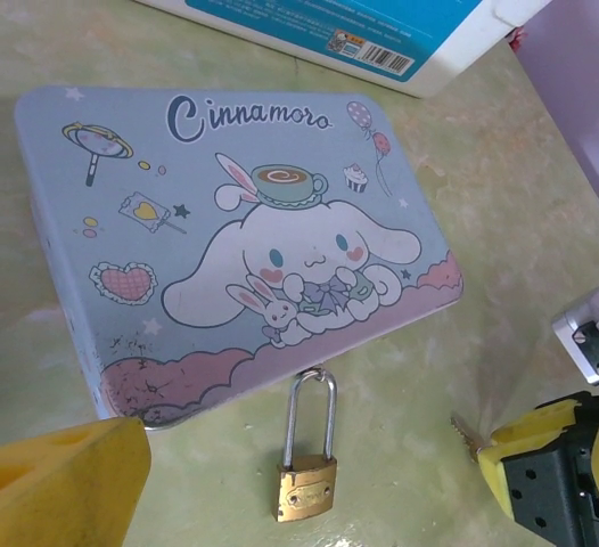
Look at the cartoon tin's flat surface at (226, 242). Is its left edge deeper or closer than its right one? closer
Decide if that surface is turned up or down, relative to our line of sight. up
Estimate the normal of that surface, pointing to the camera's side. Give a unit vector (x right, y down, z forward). (0.42, -0.36, -0.84)
